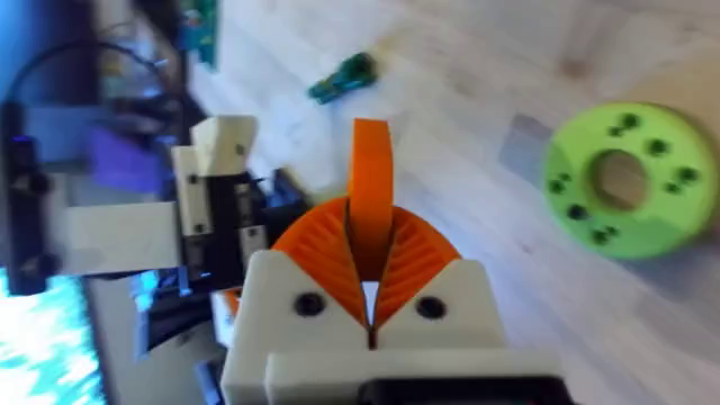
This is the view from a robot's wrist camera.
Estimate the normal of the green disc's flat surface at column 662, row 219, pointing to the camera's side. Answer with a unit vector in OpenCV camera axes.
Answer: (-0.81, 0.14, -0.57)
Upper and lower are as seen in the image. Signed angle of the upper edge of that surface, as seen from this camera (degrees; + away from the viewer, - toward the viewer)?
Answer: -11
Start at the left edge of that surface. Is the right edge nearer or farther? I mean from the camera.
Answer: nearer
